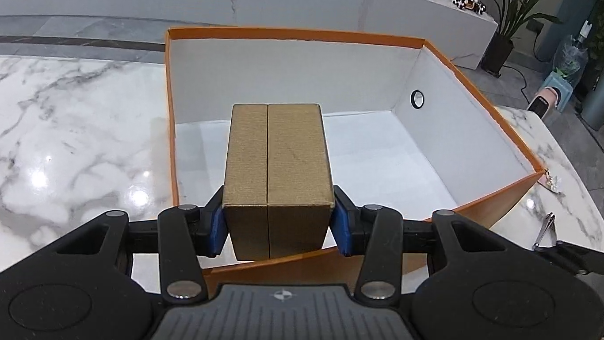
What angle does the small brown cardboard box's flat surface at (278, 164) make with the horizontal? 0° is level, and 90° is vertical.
12 degrees

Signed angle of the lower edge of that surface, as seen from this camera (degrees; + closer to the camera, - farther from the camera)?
35

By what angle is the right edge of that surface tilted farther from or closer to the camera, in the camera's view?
0 degrees

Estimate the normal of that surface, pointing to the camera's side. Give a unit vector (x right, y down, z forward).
(0.05, -0.57, -0.82)

